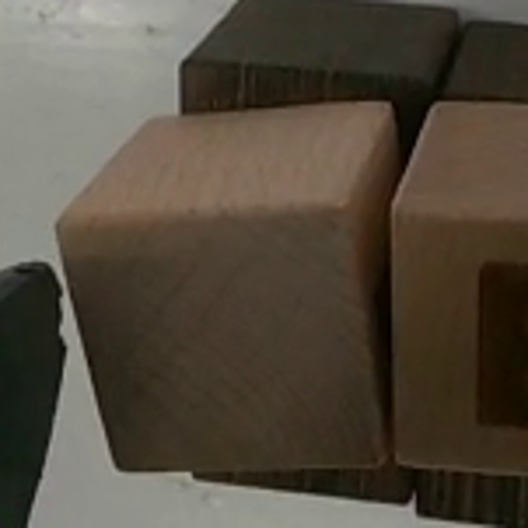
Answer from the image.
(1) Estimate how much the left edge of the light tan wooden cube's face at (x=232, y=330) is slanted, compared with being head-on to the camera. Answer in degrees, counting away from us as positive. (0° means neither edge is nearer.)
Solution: 16
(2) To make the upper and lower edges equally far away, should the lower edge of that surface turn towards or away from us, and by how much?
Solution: Turn it towards us by 27°
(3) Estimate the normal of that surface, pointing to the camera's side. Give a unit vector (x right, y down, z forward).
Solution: (-0.22, 0.40, -0.89)
